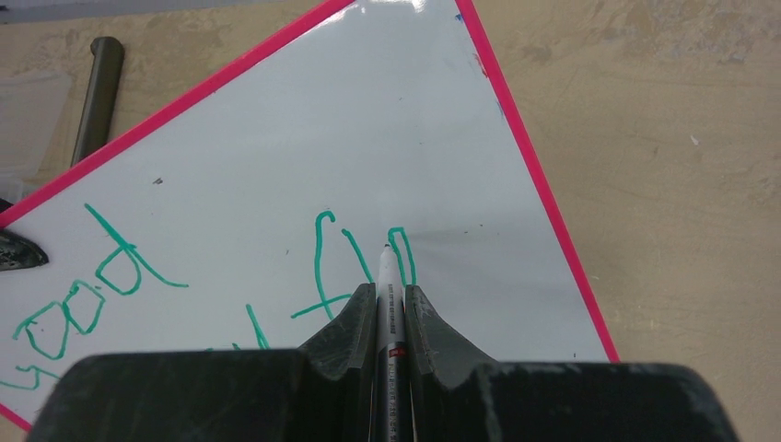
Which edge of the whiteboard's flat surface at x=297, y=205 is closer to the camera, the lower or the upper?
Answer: Upper
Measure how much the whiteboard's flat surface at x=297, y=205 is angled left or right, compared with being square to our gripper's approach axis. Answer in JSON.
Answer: {"direction": "right", "degrees": 2}
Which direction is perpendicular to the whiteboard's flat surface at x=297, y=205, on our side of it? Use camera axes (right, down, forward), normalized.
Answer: [0.02, 0.41, -0.91]
